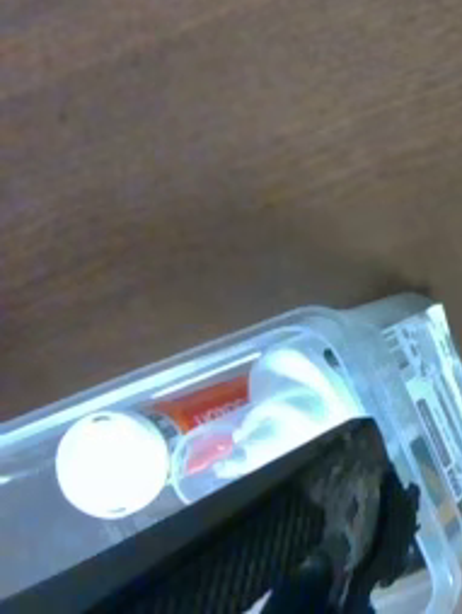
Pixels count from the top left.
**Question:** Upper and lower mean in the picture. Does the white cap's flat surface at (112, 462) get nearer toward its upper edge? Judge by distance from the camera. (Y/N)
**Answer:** Y

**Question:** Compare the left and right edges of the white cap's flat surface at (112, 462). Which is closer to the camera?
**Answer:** The right edge.

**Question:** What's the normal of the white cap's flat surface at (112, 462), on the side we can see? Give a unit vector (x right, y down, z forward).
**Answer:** [-0.58, 0.16, -0.80]

